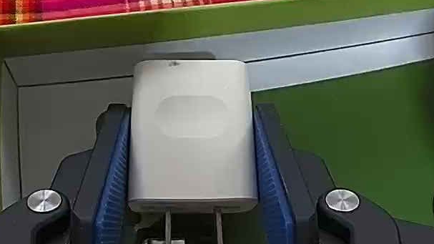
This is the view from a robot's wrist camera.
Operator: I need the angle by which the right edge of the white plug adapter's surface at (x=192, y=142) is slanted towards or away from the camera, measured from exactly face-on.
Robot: 2 degrees away
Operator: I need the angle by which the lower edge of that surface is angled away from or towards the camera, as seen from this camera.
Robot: 14 degrees towards
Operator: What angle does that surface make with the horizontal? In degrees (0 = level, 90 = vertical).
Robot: 7 degrees
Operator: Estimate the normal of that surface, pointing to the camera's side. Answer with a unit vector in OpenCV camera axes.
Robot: (0.09, -0.29, -0.95)
